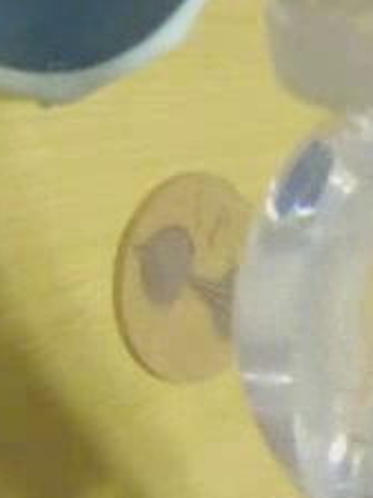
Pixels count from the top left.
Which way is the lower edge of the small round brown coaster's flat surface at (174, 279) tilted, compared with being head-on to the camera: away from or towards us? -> away from us
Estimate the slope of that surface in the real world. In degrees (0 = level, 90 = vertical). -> 1 deg
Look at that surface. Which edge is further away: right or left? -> the right edge
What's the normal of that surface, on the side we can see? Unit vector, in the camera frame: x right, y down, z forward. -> x=0.76, y=0.10, z=-0.65
